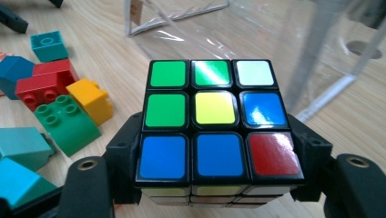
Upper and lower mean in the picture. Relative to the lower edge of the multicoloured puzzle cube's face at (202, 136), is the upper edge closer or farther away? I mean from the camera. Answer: farther away
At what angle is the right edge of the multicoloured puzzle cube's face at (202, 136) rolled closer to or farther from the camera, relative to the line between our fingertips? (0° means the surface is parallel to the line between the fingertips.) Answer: 1 deg closer
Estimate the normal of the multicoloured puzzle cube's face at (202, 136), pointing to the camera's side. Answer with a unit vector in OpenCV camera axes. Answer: (-0.01, -0.56, -0.83)
